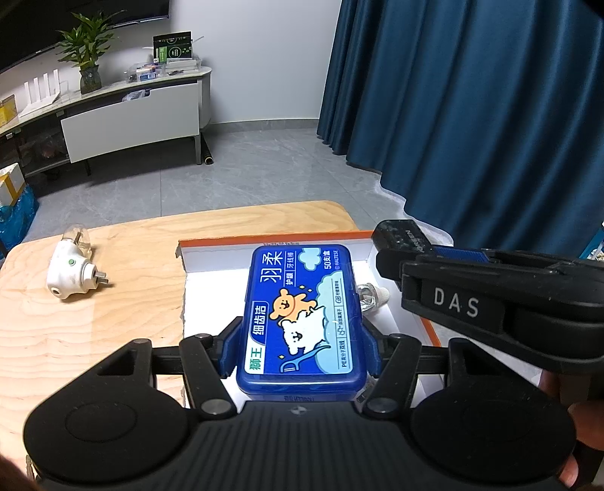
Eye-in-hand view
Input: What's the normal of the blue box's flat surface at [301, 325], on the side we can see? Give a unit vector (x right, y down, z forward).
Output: (-0.04, -0.72, -0.69)
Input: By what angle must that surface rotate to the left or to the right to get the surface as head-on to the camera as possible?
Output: Turn it right by 3 degrees.
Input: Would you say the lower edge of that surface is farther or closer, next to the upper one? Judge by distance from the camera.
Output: Closer.
